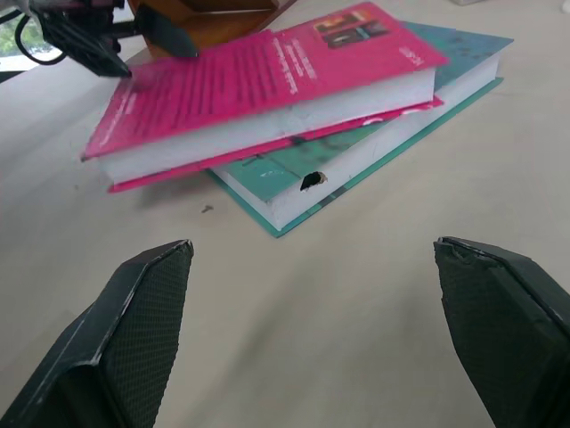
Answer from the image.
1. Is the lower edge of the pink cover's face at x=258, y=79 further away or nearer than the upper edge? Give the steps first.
Normal (right, down, forward): x=-0.21, y=-0.69, z=-0.69
Result: nearer
